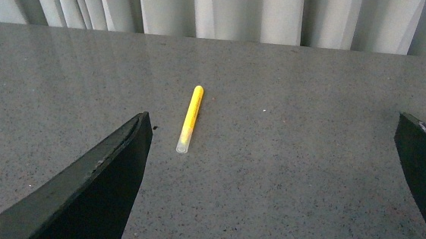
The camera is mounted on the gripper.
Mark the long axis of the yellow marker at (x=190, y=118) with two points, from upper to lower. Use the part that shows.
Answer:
(x=200, y=86) and (x=180, y=153)
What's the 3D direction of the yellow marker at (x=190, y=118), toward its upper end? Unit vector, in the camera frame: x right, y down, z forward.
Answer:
[0.15, -0.71, 0.69]
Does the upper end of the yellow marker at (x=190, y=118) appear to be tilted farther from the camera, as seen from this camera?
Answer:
Yes
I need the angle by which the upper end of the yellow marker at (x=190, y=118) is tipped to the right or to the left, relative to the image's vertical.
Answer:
To the right by 17°
